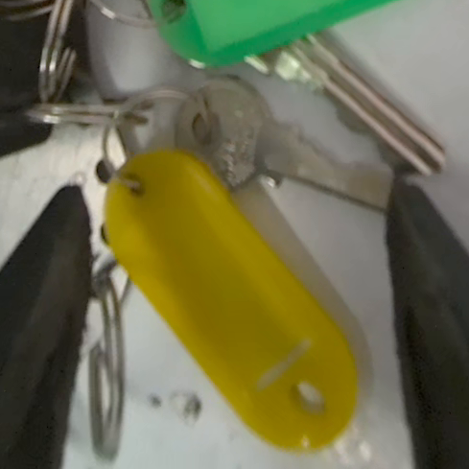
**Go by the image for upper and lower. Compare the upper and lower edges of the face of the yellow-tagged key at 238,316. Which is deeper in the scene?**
The lower edge.

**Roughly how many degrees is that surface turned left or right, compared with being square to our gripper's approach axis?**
19° left.

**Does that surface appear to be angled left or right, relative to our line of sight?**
Left.

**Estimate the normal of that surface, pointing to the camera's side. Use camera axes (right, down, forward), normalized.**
[-0.27, 0.38, -0.89]

